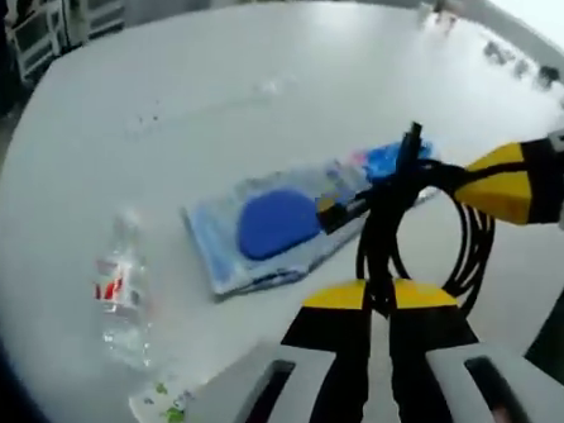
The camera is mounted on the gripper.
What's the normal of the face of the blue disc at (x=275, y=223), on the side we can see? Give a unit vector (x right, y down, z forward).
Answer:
x=0.02, y=-0.47, z=-0.88
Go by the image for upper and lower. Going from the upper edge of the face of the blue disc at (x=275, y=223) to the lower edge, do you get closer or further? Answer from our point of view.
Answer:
closer
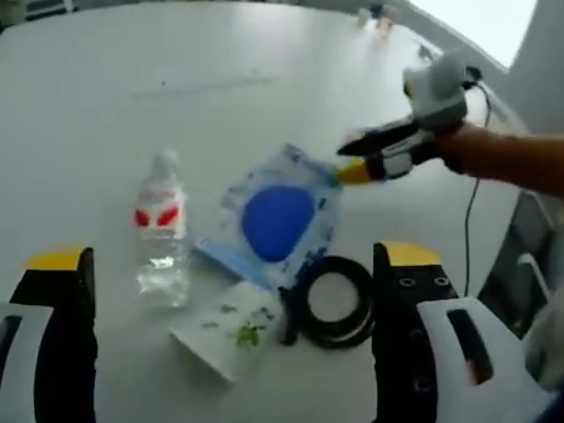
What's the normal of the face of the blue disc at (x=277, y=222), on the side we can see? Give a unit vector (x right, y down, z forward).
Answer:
x=0.32, y=-0.50, z=-0.81
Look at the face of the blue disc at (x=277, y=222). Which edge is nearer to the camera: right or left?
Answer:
left
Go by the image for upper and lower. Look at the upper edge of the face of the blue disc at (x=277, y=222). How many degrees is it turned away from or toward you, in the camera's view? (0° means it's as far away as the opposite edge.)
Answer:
29 degrees away
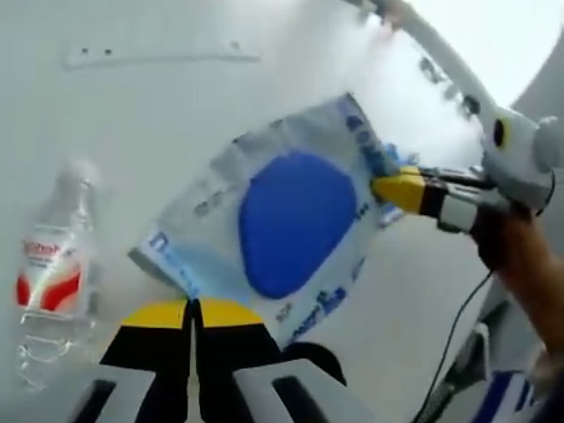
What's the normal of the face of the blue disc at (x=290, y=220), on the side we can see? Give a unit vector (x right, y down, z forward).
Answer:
x=0.54, y=-0.18, z=-0.82
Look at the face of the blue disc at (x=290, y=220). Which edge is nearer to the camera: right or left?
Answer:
left
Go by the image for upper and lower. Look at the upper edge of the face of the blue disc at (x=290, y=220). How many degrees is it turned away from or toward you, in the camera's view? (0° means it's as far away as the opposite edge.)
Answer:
11 degrees away
